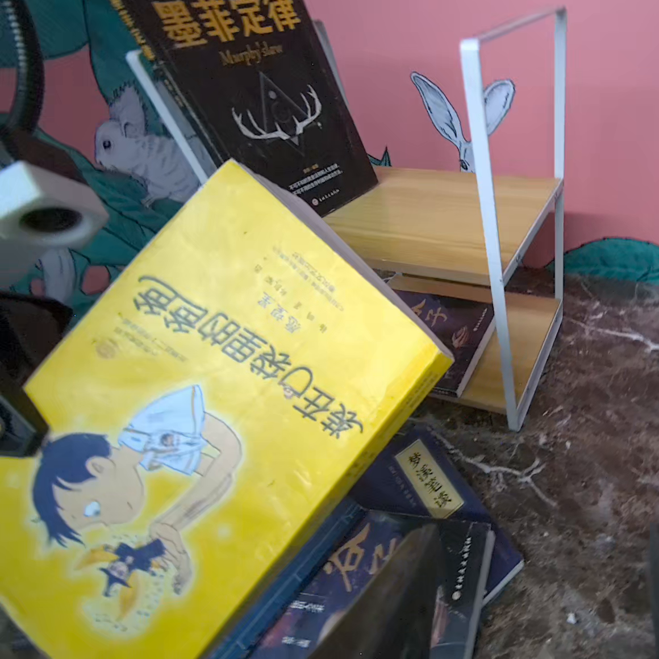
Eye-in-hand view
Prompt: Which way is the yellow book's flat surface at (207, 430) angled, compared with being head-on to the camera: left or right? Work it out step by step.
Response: Normal (right, down, forward): x=-0.46, y=-0.04, z=-0.89
Result: Left.

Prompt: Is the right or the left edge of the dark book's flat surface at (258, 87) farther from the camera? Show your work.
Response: Normal (right, down, forward): x=0.59, y=0.18, z=-0.79
Result: Right.

